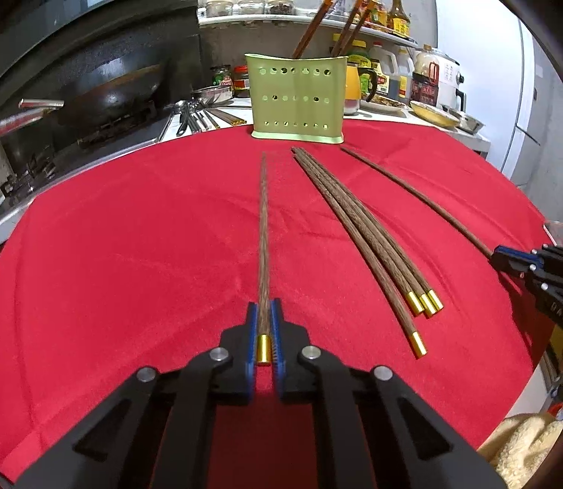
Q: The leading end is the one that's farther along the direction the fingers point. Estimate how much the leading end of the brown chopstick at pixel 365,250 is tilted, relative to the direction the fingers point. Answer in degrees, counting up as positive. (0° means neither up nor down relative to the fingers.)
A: 32
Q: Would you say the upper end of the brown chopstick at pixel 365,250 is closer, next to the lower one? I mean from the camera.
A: No
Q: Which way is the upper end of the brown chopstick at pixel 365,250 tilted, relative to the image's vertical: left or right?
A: Left
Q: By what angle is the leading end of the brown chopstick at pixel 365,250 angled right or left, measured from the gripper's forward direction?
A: Left by 13 degrees
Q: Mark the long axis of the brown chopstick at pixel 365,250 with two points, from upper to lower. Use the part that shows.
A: 293,151 and 422,356
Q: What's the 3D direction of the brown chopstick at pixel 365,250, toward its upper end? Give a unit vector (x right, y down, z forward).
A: (-0.26, -0.69, 0.67)
